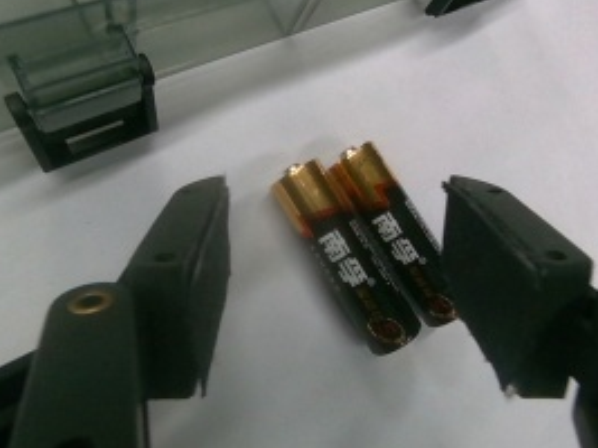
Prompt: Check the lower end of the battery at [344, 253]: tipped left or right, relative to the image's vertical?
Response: Right.

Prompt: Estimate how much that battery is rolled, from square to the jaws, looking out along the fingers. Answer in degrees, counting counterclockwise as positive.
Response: 33

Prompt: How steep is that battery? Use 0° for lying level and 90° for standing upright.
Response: 3°.

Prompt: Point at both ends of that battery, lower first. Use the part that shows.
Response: [400, 347] and [292, 166]

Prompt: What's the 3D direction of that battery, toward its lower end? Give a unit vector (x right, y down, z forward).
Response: x=0.51, y=0.86, z=-0.03

